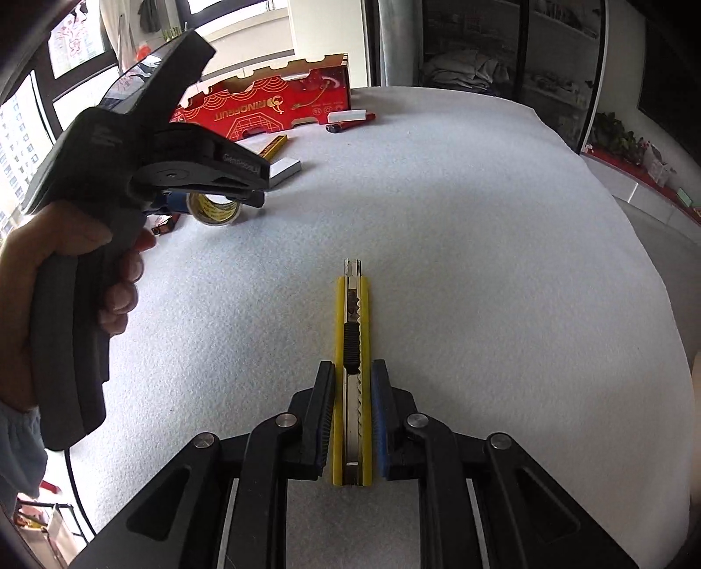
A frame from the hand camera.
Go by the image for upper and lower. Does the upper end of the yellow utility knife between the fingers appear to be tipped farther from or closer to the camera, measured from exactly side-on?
farther
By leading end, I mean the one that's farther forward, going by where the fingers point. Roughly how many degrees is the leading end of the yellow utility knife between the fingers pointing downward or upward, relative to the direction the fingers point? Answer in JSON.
{"direction": "up", "degrees": 37}
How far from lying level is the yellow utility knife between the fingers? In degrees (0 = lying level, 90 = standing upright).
5 degrees
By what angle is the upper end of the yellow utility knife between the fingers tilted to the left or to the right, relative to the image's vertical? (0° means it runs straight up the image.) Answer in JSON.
{"direction": "none", "degrees": 0}
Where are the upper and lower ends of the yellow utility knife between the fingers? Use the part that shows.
(x=354, y=259) and (x=352, y=485)
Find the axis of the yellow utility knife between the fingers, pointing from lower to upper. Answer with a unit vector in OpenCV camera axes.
x=0.01, y=-0.75, z=0.66
